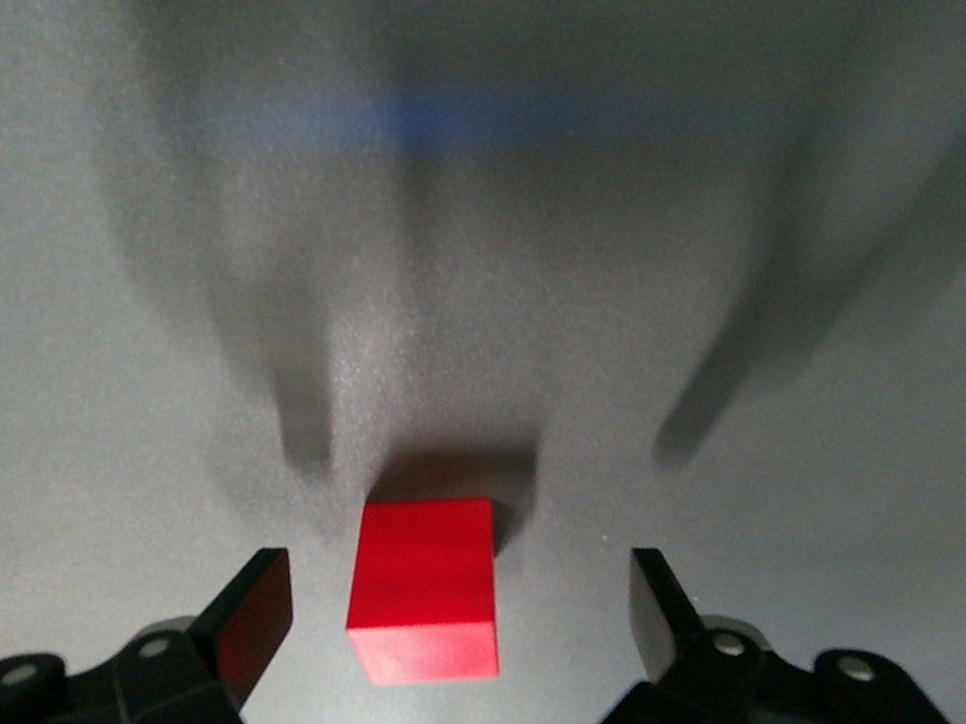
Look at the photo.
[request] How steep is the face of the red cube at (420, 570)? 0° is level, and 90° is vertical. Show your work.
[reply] Normal (right, down, forward): [-0.05, -0.76, -0.65]
Up: [0.02, 0.67, -0.74]
Result: 89 deg.
